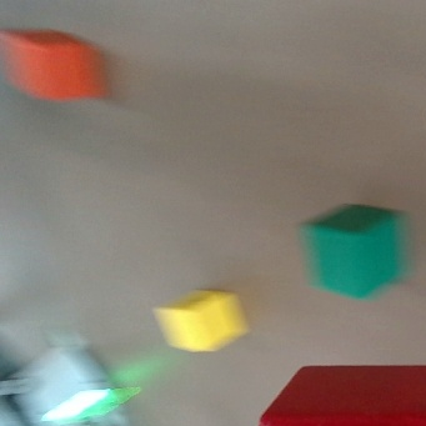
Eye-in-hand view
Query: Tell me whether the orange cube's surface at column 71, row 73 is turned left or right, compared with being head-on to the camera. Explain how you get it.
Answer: Normal (right, down, forward): (0.58, 0.36, -0.73)
Result: right
